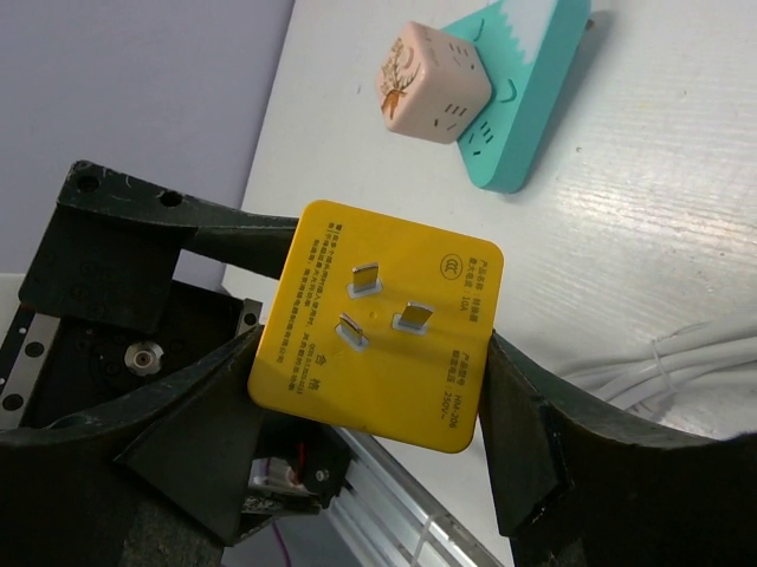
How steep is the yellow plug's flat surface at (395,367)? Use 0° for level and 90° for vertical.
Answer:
51°.
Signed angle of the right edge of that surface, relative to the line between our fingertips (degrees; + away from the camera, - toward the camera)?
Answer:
4
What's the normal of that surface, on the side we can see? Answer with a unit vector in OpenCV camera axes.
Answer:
x=0.04, y=-0.26, z=-0.96
